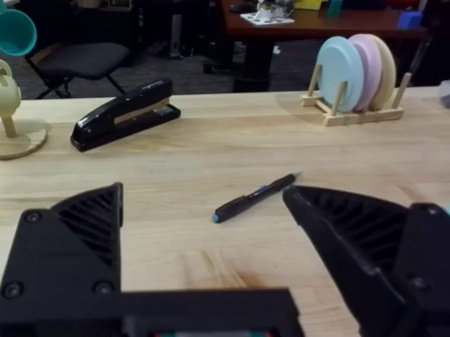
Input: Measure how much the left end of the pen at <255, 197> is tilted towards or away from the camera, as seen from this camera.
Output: towards by 41°
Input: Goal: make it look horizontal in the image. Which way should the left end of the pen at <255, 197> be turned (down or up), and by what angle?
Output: turn it up by 27°
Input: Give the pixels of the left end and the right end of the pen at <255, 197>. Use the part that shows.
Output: <212, 219> and <301, 172>
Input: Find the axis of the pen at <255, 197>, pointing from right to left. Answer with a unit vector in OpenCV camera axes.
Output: [-0.71, 0.33, -0.62]
